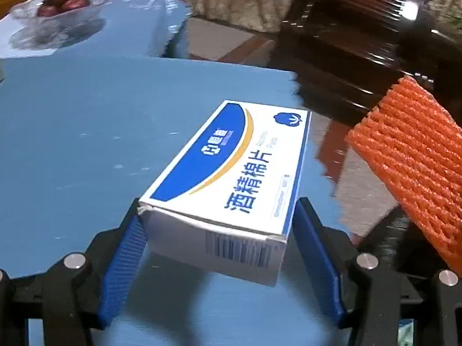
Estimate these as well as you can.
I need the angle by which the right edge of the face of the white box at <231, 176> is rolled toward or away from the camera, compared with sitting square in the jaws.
Toward the camera by 1 deg.
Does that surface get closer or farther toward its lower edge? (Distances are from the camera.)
Closer.
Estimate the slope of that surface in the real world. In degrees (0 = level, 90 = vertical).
10 deg.
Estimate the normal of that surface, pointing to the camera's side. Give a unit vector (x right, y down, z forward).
(0.01, -0.76, -0.65)
